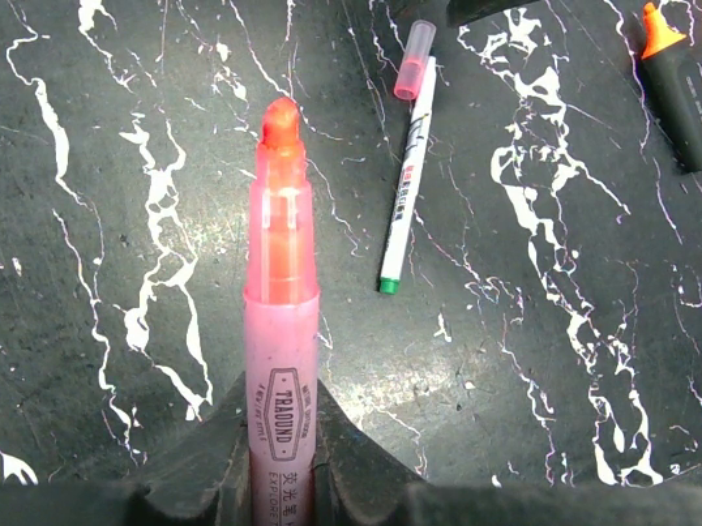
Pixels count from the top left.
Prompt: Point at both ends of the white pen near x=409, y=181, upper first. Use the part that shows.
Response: x=433, y=56 and x=387, y=293

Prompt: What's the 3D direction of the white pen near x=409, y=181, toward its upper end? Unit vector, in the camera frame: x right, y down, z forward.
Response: [0.19, -0.96, 0.20]

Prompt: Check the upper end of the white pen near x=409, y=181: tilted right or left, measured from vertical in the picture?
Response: right

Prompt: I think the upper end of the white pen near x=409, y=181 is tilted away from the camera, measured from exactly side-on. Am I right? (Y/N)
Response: Y

